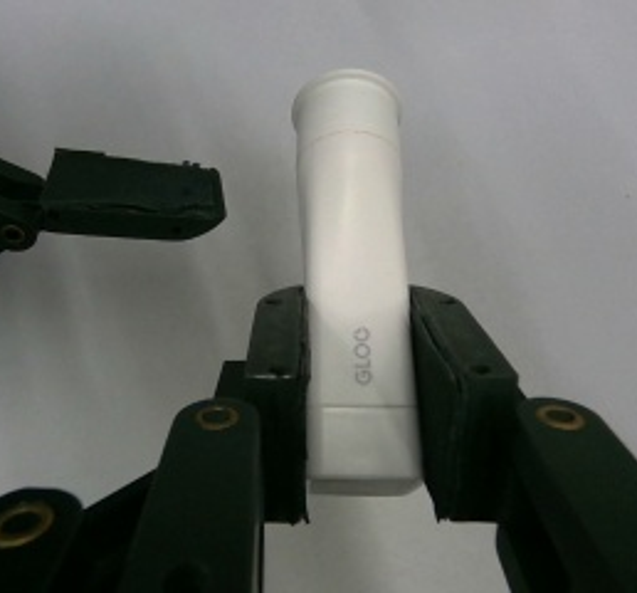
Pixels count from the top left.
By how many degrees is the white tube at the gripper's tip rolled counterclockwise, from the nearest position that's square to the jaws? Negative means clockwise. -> 2
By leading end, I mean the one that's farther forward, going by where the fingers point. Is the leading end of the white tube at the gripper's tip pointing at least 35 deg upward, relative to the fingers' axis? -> Yes
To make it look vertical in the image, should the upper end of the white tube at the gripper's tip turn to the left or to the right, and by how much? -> Turn it right by 4 deg
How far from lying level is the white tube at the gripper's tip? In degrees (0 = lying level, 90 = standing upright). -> 5 deg
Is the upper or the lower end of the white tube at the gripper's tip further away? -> Upper
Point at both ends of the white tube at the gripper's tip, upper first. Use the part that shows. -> <342, 70> and <368, 493>
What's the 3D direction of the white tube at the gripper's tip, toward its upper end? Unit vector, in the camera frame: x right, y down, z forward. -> [-0.03, -0.92, 0.39]
